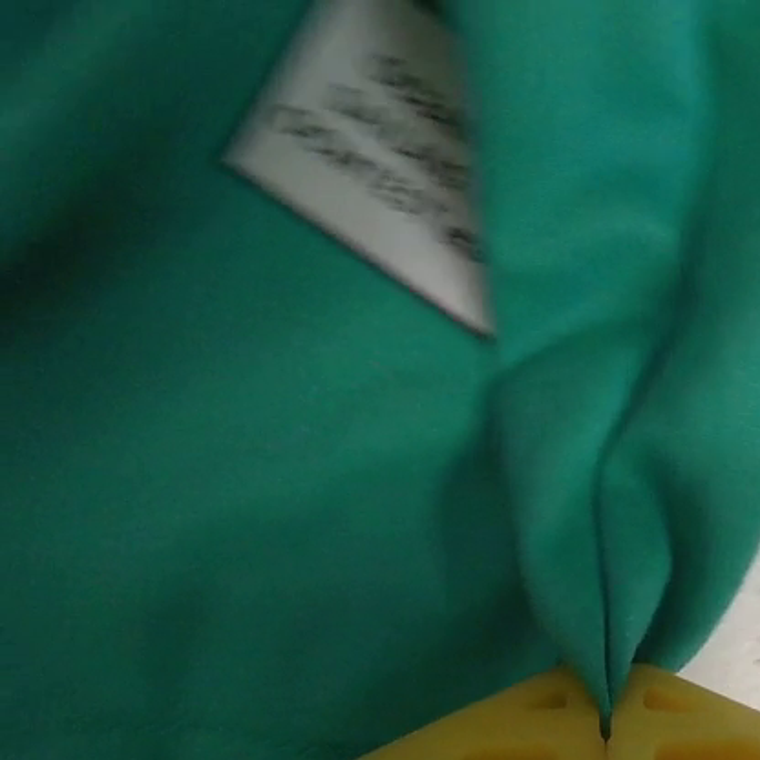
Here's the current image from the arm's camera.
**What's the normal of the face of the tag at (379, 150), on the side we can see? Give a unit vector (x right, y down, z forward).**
[-0.13, -0.11, -0.98]

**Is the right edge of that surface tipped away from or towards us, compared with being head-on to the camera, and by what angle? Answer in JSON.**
{"direction": "towards", "degrees": 7}

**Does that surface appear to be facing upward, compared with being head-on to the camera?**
yes

